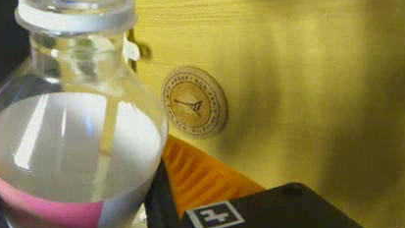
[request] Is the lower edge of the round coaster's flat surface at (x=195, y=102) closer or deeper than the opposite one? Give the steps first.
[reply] Normal (right, down, forward): x=-0.64, y=0.26, z=-0.72
Result: Deeper
